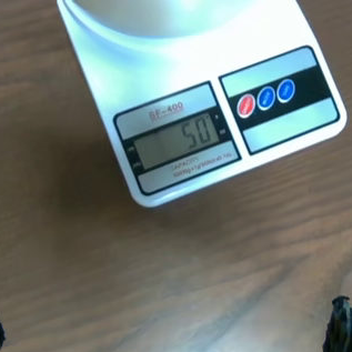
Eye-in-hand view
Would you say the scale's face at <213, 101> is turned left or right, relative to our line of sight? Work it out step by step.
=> Normal (right, down, forward): x=0.13, y=-0.16, z=-0.98
Result: Right.
